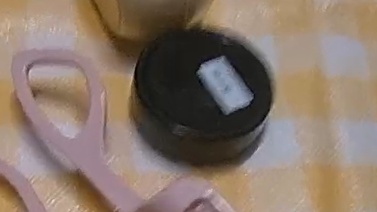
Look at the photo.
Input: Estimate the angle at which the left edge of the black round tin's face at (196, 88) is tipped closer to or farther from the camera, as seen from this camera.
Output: 11° closer to the camera
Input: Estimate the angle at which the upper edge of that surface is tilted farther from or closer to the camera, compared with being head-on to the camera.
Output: 32° farther from the camera
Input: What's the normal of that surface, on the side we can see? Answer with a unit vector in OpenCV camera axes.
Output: (0.15, -0.50, -0.85)
